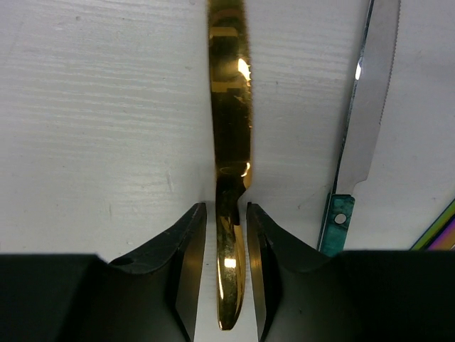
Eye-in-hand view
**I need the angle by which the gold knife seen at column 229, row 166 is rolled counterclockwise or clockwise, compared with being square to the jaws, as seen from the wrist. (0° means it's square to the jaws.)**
1 degree CW

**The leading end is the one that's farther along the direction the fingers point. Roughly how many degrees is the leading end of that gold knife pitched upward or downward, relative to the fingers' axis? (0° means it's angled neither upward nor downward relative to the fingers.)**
61 degrees up

